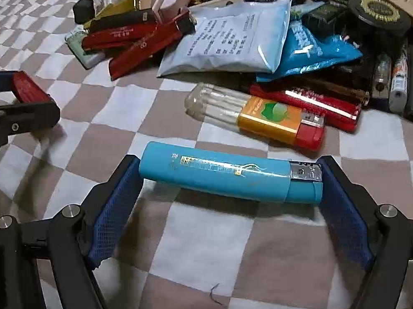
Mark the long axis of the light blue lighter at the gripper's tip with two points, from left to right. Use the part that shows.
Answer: (140, 157) and (323, 187)
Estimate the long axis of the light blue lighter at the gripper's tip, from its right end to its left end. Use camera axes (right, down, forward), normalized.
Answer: x=-0.96, y=-0.16, z=0.22
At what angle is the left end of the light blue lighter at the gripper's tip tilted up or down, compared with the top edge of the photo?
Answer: 9 degrees up
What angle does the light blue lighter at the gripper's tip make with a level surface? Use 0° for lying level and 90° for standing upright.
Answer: 5 degrees
